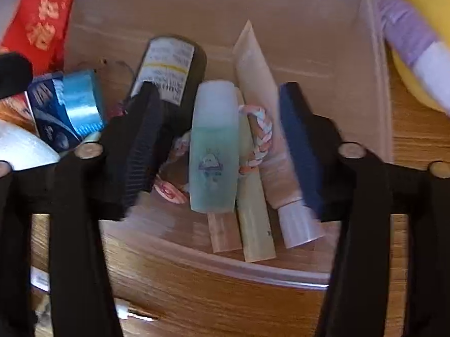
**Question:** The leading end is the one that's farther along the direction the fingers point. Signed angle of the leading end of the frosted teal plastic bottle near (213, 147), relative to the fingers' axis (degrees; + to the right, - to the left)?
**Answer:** 3

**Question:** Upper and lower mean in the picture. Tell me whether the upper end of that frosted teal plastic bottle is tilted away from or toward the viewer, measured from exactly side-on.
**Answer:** Away

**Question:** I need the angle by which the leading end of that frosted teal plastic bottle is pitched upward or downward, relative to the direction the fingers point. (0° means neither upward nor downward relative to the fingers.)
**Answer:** 34° up

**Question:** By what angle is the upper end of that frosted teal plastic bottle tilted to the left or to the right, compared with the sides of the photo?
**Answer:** 3° right

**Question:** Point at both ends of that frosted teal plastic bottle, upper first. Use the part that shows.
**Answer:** (216, 80) and (210, 213)

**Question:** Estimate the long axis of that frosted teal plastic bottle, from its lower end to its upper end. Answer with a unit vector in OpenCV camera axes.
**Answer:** (0.03, -0.98, 0.22)

